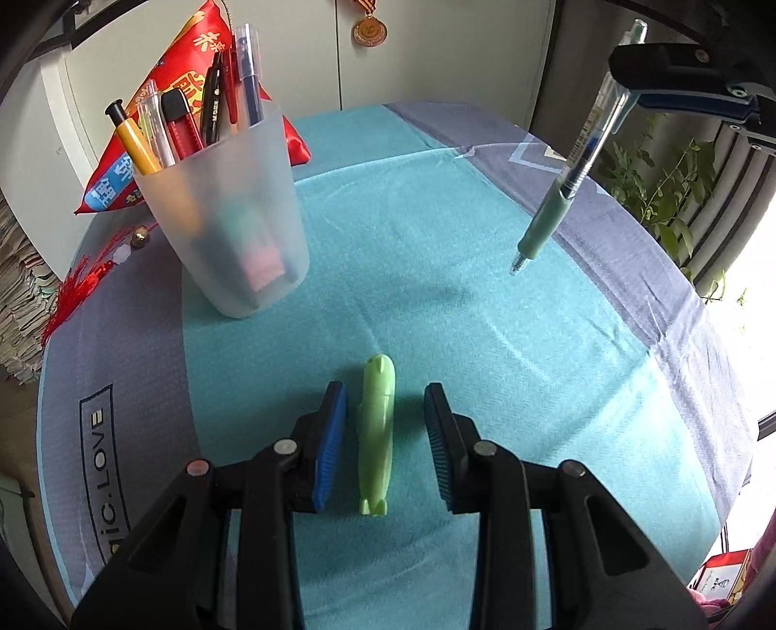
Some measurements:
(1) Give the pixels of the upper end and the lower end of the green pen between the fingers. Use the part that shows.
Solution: column 381, row 353 and column 371, row 516
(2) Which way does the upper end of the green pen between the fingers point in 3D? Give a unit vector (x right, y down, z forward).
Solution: x=0.05, y=-0.86, z=0.51
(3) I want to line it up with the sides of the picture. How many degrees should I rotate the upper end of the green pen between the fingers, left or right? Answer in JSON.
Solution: {"turn": "left", "degrees": 3}
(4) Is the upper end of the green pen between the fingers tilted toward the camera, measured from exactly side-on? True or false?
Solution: false
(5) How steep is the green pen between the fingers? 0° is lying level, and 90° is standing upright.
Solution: 2 deg
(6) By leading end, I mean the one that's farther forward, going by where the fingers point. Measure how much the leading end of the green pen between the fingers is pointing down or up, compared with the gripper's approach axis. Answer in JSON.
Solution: {"direction": "up", "degrees": 44}
